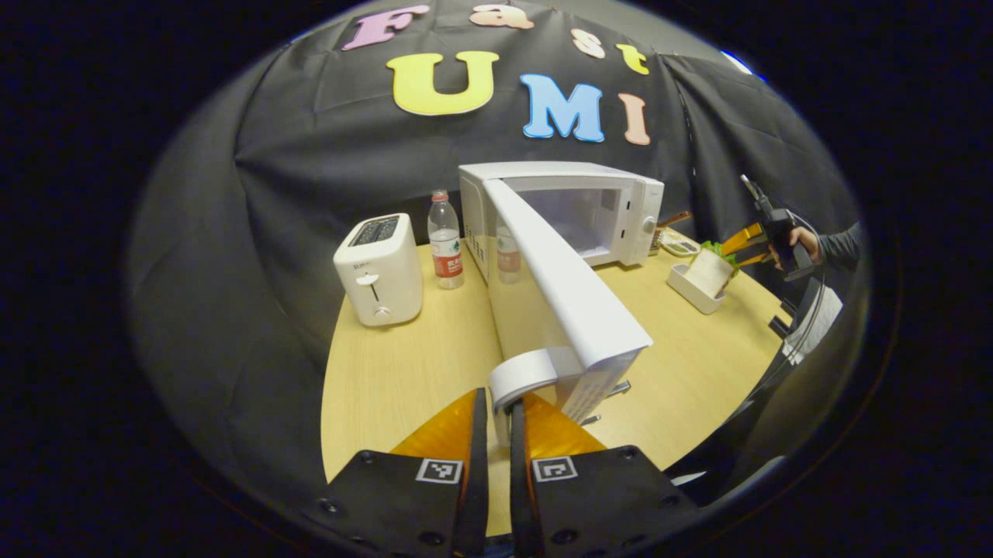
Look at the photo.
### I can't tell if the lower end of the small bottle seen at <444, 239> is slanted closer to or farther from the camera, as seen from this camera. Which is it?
farther

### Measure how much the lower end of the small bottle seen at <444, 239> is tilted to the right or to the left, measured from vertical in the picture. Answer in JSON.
{"direction": "right", "degrees": 6}

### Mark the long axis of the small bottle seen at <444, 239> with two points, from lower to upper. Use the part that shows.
<451, 288> and <440, 189>

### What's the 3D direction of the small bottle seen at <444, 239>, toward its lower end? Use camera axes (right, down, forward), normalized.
[0.05, 0.93, 0.36]

